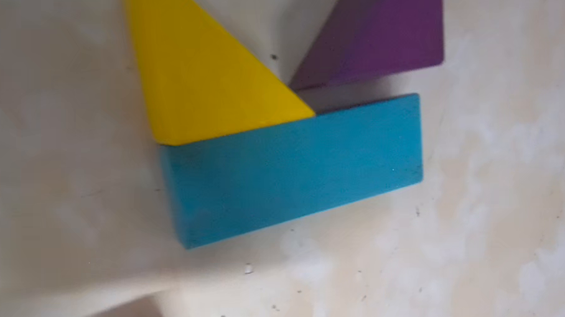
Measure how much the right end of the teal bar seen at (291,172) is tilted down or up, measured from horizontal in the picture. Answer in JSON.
{"direction": "up", "degrees": 17}
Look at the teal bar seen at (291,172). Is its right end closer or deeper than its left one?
deeper
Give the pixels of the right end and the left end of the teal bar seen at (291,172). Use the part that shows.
(425,130) and (170,210)
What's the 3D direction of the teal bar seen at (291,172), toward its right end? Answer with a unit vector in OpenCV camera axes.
x=0.88, y=-0.23, z=0.42
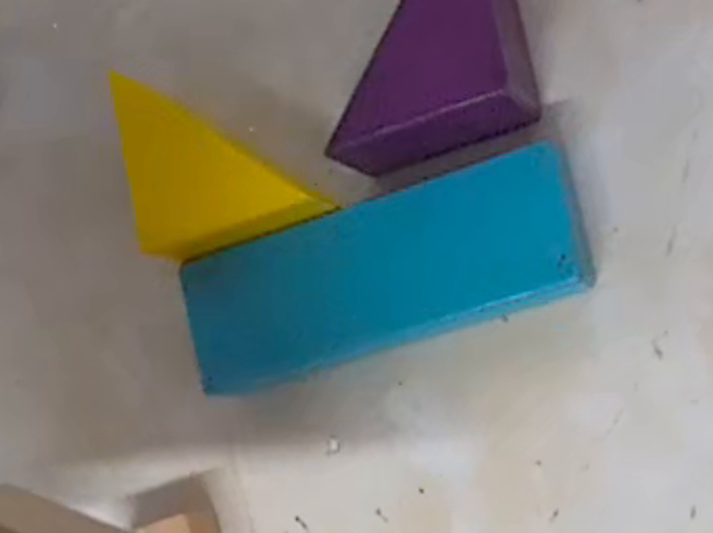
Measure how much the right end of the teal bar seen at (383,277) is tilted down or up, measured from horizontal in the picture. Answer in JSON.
{"direction": "up", "degrees": 20}
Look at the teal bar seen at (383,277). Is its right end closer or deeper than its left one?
closer
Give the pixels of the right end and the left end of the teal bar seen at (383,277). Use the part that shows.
(576,205) and (191,348)
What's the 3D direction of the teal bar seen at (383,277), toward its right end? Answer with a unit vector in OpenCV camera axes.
x=0.89, y=-0.31, z=-0.32
